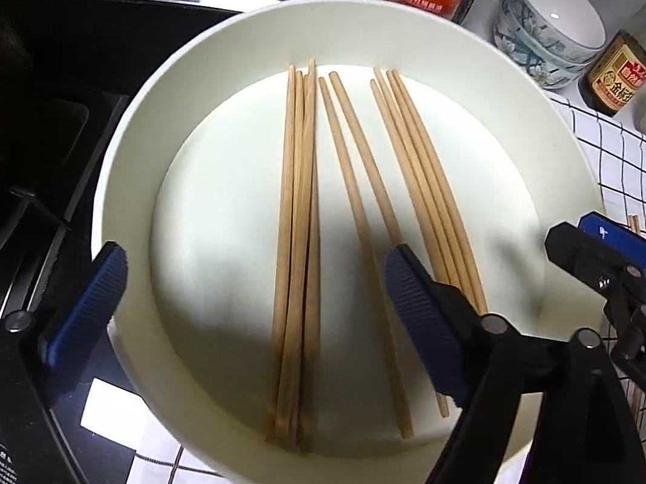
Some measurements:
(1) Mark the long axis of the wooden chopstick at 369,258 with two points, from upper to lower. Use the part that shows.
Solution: 319,78 and 404,439
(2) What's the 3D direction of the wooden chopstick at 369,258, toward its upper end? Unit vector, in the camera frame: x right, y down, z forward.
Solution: (-0.21, -0.95, 0.24)
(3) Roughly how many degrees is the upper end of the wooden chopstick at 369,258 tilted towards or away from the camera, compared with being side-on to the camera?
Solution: Away from the camera by 12°.
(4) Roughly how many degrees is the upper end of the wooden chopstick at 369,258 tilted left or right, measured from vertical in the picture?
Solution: Left by 13°.
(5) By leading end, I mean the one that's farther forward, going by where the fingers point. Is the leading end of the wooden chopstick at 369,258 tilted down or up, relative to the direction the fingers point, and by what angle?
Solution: Up by 44°.
